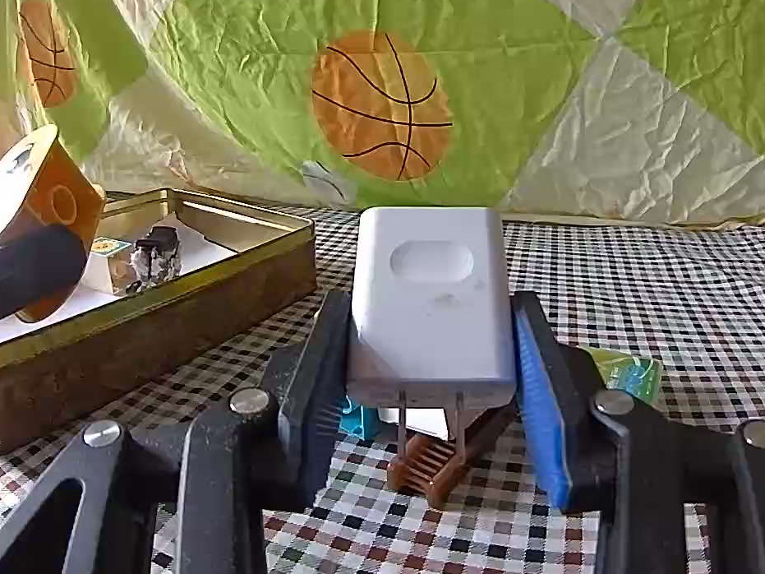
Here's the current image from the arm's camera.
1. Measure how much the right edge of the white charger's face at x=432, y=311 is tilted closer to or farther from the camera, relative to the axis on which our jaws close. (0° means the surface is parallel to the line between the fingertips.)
0 degrees.
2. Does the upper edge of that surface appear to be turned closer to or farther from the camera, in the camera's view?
Farther.
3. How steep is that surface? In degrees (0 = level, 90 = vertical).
37 degrees.
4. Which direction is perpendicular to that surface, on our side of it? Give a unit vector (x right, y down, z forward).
(-0.06, -0.49, -0.87)
